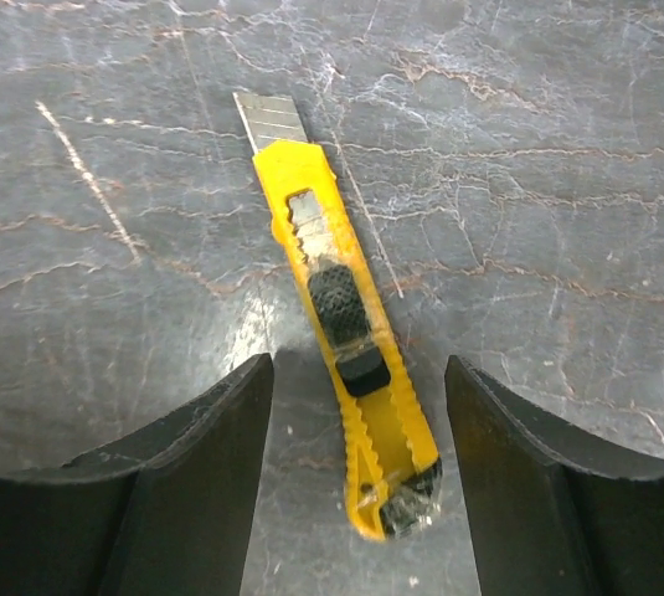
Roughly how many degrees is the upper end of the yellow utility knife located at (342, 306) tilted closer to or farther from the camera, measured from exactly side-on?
farther by 6 degrees
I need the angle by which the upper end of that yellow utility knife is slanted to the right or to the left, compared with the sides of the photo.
left by 19 degrees
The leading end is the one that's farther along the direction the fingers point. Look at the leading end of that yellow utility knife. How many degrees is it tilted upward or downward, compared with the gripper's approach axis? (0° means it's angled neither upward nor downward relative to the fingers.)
up by 36 degrees
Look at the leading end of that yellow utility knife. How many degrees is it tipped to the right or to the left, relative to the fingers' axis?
left by 23 degrees
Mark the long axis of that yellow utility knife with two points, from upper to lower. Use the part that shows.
(265, 84) and (419, 528)
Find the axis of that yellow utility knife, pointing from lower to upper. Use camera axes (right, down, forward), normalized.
[-0.32, -0.94, 0.10]
